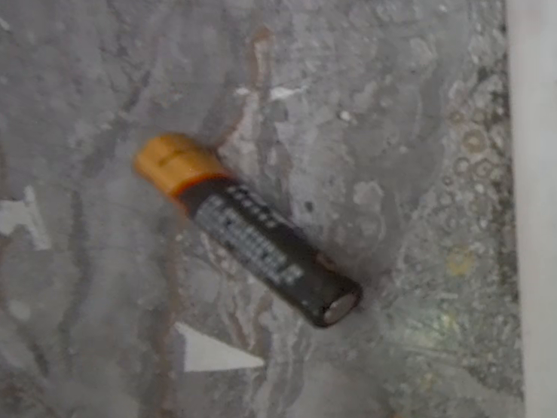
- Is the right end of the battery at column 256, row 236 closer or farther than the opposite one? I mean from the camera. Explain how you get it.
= Ends: right column 342, row 318; left column 152, row 138
Axis, left to right (right, down, forward): x=0.56, y=0.62, z=-0.55
Result: Closer.
